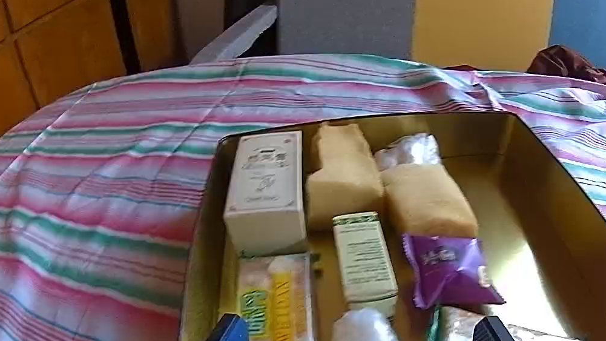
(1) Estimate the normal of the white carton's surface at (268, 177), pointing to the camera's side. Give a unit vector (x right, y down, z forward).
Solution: x=-0.08, y=-0.79, z=-0.61
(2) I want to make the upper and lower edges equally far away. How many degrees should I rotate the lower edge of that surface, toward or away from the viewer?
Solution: Turn it away from the viewer by 51°.
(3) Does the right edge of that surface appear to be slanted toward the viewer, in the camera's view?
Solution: Yes.
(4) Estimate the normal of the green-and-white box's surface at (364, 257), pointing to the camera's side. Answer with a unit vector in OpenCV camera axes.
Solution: x=-0.10, y=-0.82, z=-0.56
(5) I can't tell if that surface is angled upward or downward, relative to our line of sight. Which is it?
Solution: Upward.
